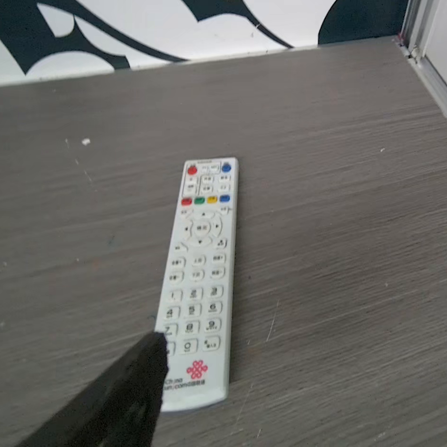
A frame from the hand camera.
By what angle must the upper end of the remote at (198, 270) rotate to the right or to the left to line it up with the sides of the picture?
Turn it to the left by 4 degrees.
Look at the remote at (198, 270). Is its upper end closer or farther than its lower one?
Farther.
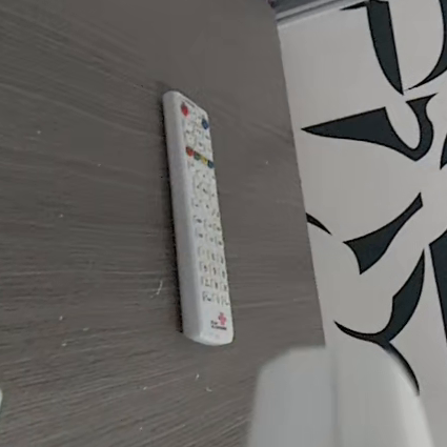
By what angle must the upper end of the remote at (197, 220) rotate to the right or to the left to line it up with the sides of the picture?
Turn it to the right by 5 degrees.
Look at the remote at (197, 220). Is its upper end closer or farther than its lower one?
Farther.
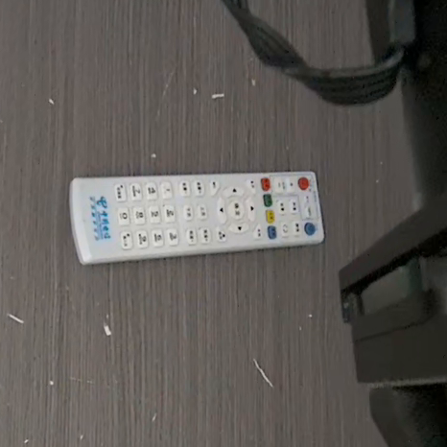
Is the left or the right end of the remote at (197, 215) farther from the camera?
The right end.
